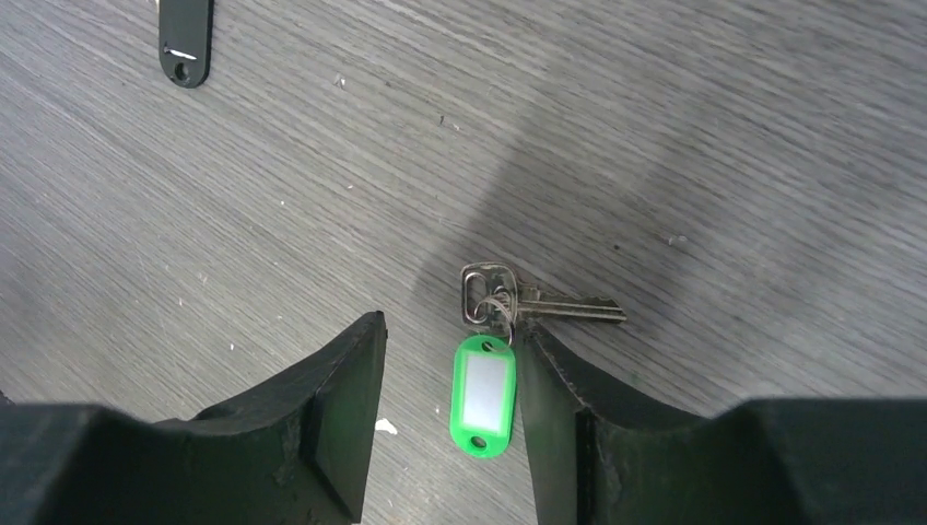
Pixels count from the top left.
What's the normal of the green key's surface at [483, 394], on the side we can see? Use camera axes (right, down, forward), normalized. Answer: [-0.33, 0.19, -0.92]
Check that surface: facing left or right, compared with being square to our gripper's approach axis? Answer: left
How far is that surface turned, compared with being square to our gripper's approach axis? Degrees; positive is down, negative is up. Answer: -38
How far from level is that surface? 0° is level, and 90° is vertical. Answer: 4°
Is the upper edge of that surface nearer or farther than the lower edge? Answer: nearer
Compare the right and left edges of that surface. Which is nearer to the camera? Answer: the right edge
